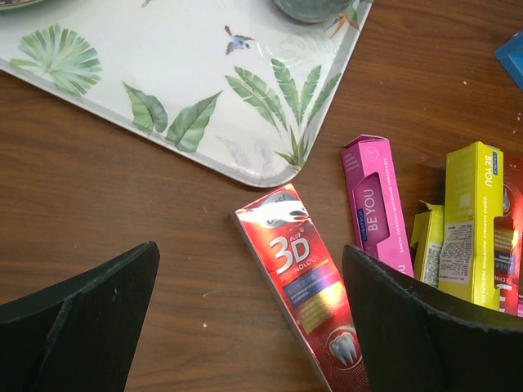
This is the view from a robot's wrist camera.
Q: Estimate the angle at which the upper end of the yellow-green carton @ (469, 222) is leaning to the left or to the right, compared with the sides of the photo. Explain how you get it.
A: Ends: upper (475, 142); lower (463, 303)
Result: 4° right
